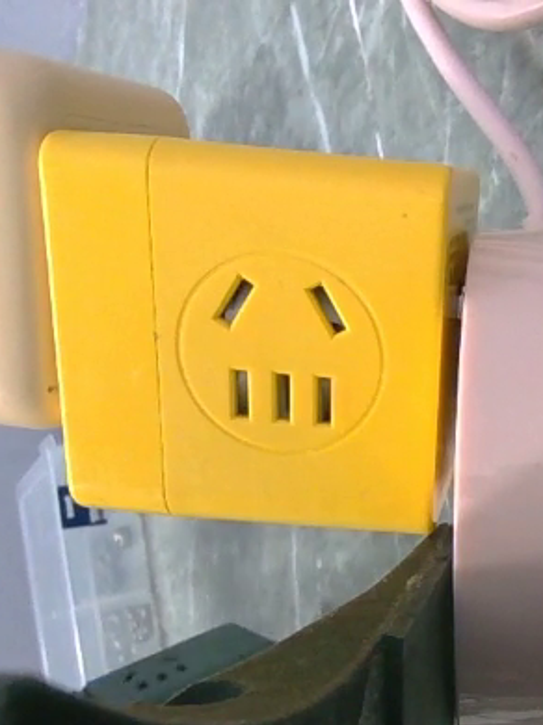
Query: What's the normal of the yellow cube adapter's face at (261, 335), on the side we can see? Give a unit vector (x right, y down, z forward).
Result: [-0.31, 0.24, -0.92]
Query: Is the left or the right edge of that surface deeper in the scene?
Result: Left
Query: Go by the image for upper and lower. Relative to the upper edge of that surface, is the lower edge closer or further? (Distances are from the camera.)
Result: Further
